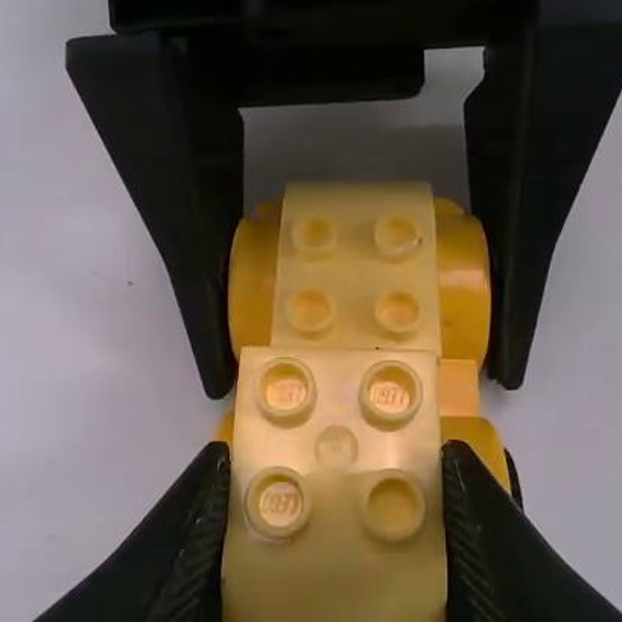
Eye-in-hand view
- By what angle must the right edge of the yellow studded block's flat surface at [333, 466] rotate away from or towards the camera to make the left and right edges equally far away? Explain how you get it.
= Normal (right, down, forward): (-0.05, -0.35, -0.94)
Result: turn it 1 degree away from the camera
